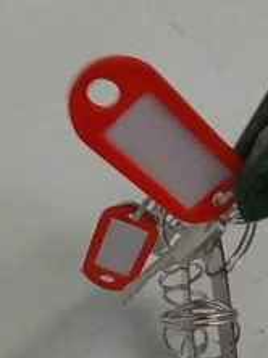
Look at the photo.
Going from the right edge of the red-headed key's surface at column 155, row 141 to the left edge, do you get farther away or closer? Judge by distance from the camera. Closer
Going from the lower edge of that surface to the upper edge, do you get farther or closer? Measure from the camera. Closer
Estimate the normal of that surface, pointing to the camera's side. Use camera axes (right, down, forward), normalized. [0.13, 0.53, -0.84]
